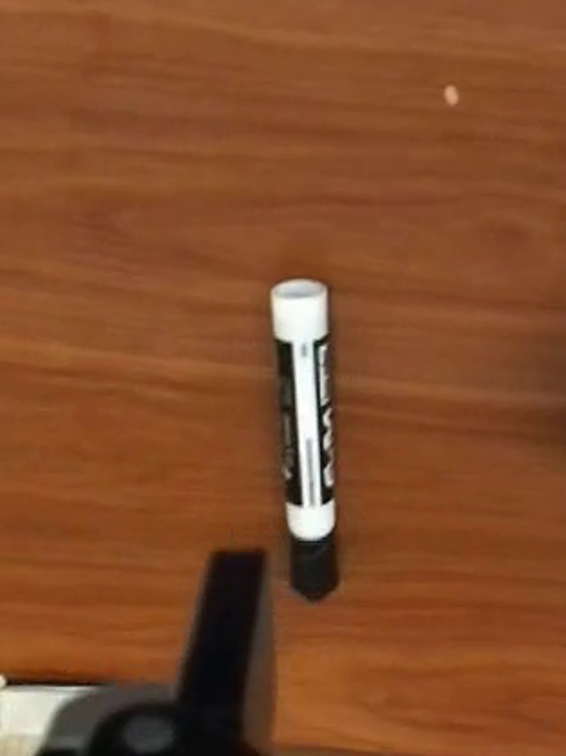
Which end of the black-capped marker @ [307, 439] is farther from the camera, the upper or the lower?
Lower.
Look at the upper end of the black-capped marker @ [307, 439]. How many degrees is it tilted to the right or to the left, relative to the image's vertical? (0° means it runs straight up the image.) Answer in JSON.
{"direction": "left", "degrees": 3}
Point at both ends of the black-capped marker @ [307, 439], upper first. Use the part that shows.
[299, 279] and [314, 600]
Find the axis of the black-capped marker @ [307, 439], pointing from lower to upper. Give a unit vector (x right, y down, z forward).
[-0.05, -0.91, -0.41]
